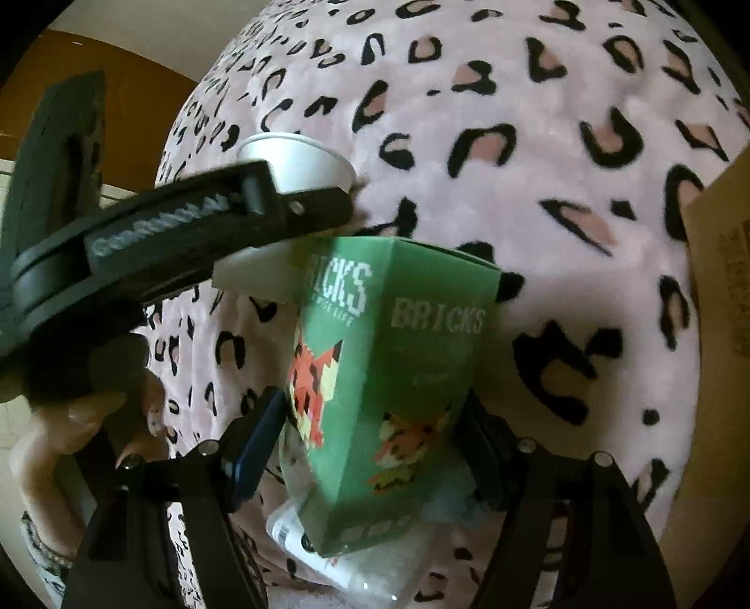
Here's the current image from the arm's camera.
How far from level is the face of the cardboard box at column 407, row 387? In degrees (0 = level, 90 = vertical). 55 degrees.
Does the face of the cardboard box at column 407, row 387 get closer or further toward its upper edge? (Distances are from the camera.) Closer.
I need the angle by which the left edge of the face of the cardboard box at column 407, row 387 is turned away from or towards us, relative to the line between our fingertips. 23 degrees towards us.
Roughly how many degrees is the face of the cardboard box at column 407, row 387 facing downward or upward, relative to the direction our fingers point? 0 degrees.
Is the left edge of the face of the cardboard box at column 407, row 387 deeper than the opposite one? No.
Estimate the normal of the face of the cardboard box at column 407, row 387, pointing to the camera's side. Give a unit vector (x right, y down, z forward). x=0.41, y=0.21, z=-0.89
